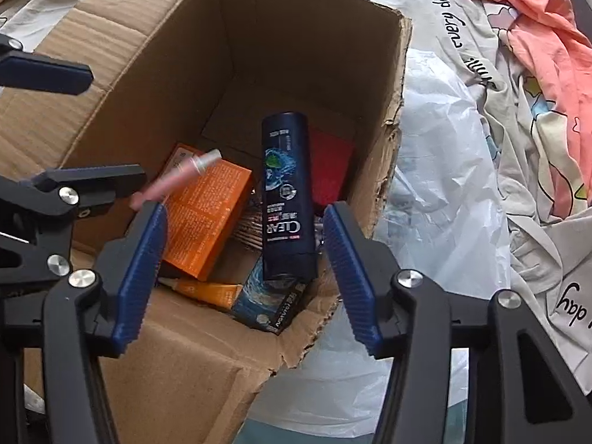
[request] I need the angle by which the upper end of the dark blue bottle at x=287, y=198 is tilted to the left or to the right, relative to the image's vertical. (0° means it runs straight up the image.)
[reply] to the left by 2 degrees
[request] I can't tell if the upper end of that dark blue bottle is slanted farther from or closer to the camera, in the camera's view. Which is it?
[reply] farther from the camera
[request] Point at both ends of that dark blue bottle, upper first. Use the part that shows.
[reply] x=284, y=112 and x=289, y=283
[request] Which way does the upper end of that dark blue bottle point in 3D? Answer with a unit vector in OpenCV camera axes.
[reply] [-0.04, -0.99, 0.15]
